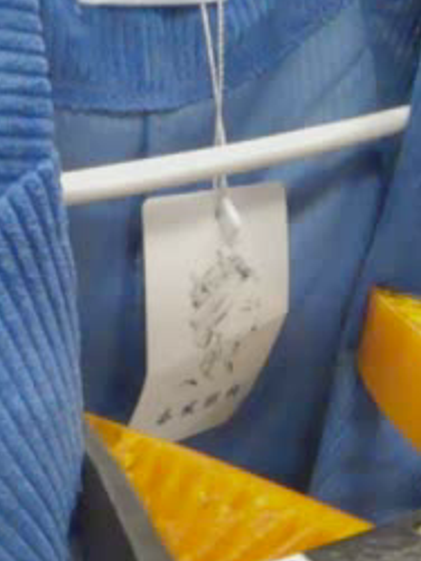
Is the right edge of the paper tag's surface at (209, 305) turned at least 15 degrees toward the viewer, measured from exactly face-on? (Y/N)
N

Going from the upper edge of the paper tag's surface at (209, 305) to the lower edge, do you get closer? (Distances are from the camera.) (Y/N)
N

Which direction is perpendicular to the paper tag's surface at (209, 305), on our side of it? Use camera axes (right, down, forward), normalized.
(0.57, 0.23, -0.79)

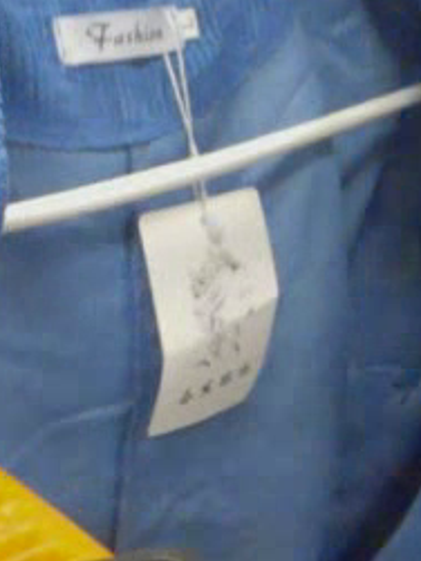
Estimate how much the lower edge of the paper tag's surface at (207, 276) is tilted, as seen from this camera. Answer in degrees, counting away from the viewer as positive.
-4

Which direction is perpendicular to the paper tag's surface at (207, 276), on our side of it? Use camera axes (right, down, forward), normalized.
(0.56, -0.06, -0.82)

